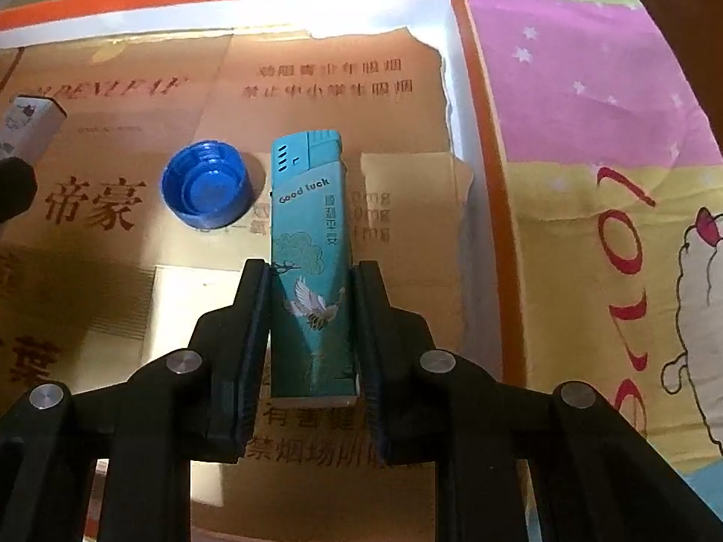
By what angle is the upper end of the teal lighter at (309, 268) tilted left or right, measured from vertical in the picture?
left by 2 degrees
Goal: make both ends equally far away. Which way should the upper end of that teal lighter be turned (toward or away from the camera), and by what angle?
turn it toward the camera by 23 degrees
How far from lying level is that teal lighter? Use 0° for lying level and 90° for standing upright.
3 degrees
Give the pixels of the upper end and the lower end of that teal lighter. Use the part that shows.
(305, 130) and (315, 404)
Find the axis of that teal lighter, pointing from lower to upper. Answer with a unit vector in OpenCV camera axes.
(-0.08, -0.93, 0.35)
